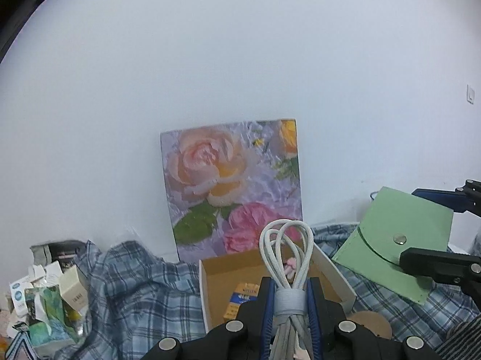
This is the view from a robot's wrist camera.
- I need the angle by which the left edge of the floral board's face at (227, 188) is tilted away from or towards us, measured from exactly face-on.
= Towards us by 2°.
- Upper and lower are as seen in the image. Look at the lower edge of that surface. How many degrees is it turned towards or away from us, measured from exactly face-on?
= Away from us by 4°.
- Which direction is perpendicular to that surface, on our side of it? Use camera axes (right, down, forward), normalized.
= (0.09, 0.03, -1.00)
